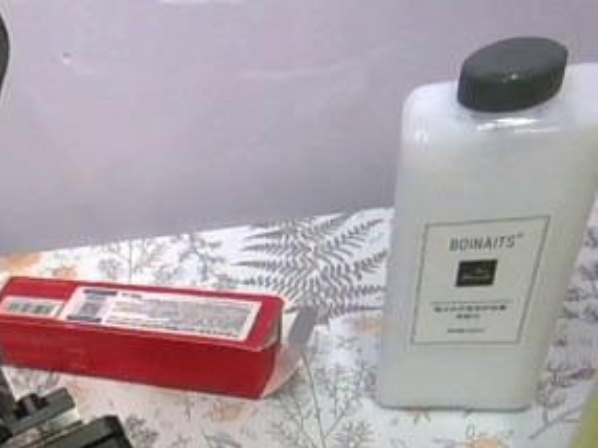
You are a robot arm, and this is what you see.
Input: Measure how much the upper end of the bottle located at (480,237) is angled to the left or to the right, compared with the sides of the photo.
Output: 8 degrees to the right
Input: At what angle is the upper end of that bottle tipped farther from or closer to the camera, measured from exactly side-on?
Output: 34 degrees closer to the camera
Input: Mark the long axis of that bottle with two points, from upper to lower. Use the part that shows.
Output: (510,39) and (455,411)
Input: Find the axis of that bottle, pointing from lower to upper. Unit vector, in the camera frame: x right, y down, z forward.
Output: x=-0.08, y=-0.85, z=-0.52
